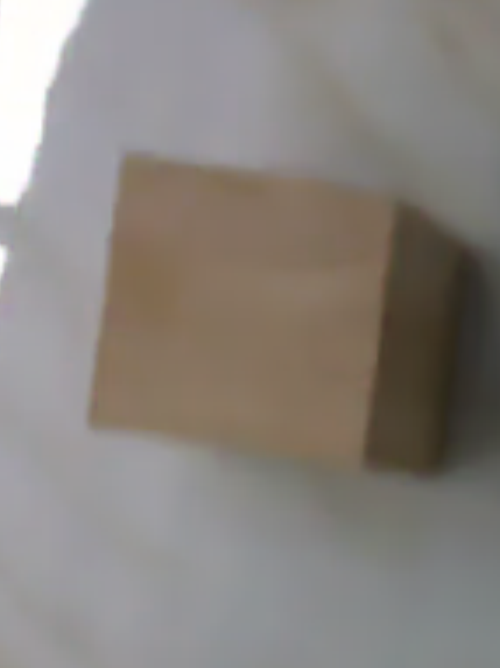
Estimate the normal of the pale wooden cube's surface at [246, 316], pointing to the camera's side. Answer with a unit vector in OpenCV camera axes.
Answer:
x=-0.36, y=-0.09, z=-0.93
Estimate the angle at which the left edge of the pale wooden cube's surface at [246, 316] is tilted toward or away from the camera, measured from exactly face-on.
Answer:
21° away from the camera
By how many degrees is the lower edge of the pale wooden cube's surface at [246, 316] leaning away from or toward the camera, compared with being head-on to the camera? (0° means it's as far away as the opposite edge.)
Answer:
6° toward the camera
